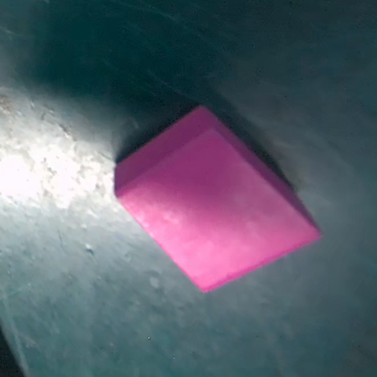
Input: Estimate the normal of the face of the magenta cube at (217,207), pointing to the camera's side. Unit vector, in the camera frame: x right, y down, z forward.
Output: x=0.08, y=0.50, z=-0.86
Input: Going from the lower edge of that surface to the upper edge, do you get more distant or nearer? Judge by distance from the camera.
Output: nearer
